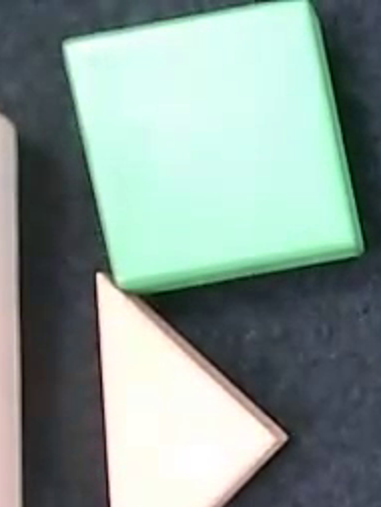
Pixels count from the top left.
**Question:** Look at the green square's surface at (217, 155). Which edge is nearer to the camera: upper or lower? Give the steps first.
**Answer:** Normal (right, down, forward): [-0.32, -0.13, -0.94]
Result: The lower edge.

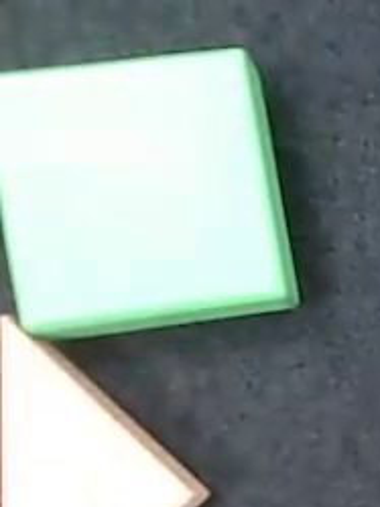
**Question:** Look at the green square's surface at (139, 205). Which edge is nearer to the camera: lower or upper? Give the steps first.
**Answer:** Normal (right, down, forward): [-0.30, -0.21, -0.93]
Result: The lower edge.

